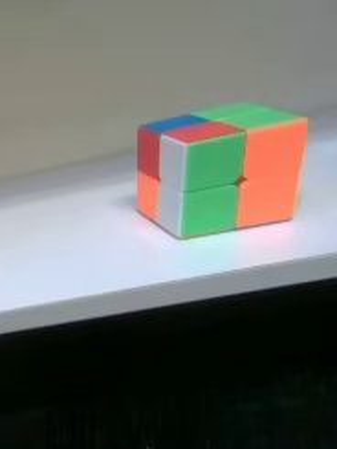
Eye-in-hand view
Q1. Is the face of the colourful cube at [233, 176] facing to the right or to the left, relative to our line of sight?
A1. to the right

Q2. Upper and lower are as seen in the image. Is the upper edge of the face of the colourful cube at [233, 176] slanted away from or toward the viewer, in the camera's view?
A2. toward the viewer

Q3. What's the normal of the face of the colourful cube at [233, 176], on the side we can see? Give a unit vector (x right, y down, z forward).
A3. (0.37, 0.40, -0.84)

